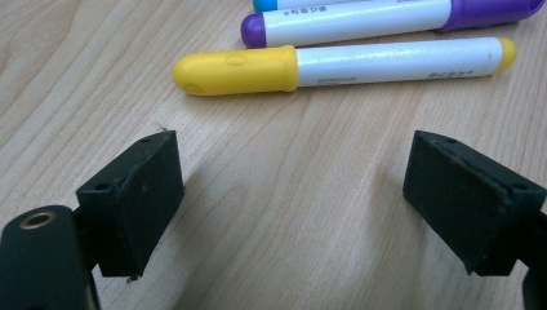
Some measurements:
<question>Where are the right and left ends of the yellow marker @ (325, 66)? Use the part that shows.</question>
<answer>(516, 52) and (173, 78)</answer>
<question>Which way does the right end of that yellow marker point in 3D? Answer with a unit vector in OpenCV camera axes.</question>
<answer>[0.99, -0.10, 0.08]</answer>
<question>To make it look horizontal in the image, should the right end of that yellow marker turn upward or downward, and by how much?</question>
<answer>Turn it 4 degrees down.</answer>
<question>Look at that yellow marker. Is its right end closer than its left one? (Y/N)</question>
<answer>N</answer>
